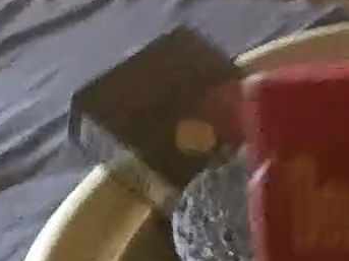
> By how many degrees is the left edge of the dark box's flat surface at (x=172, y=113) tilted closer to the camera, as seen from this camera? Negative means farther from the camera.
-5
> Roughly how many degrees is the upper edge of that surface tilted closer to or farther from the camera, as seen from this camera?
farther by 43°
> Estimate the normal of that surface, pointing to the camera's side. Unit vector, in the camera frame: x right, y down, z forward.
[-0.07, -0.65, -0.75]
